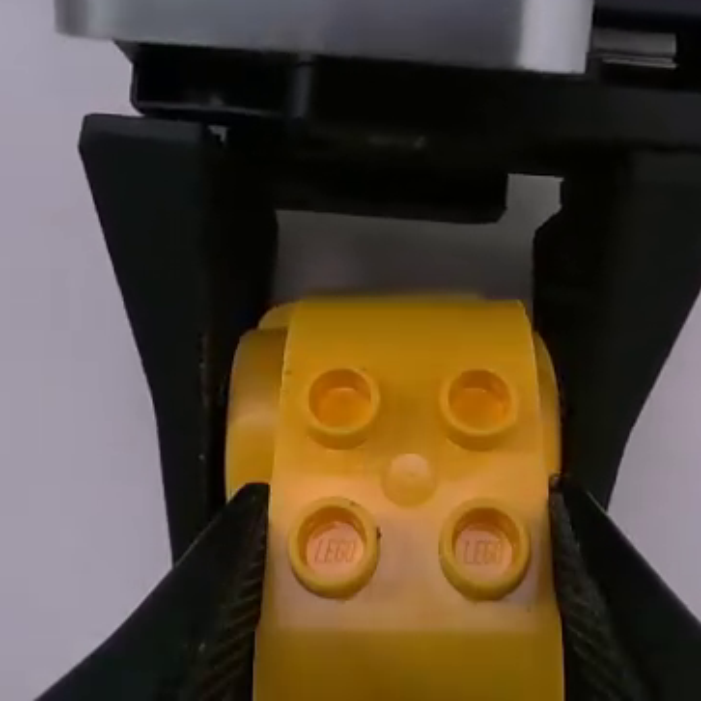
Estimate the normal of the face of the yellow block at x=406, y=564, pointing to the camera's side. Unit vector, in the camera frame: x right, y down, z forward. x=-0.06, y=-0.35, z=-0.94
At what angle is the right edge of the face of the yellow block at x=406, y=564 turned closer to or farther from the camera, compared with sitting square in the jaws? Farther from the camera by 1 deg.
